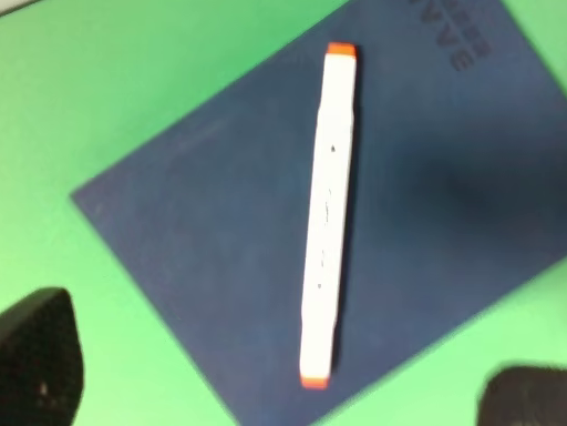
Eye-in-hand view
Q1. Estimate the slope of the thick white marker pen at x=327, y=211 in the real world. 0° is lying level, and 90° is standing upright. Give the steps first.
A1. Ends: upper x=341, y=43; lower x=312, y=388
Axis, lower to upper (right, down, forward): x=0.08, y=-0.99, z=-0.09
Up: x=-0.08, y=0.05, z=-1.00
Result: 2 degrees.

